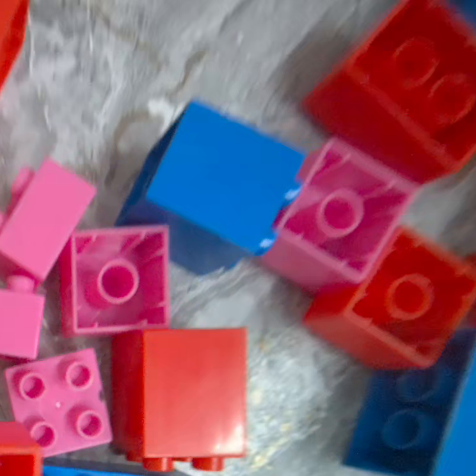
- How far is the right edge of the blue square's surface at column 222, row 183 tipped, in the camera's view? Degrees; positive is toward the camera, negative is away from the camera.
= -29
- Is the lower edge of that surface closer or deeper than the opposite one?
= Closer.
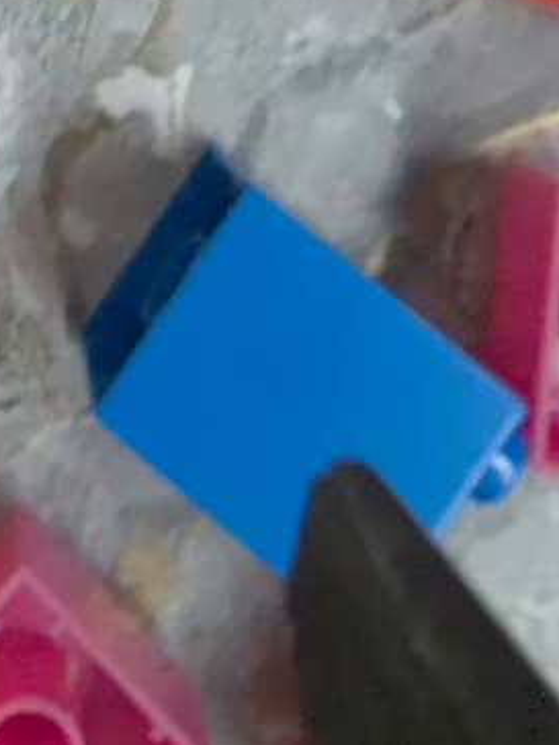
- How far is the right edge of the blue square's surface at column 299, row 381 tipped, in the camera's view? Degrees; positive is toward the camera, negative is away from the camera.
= -11
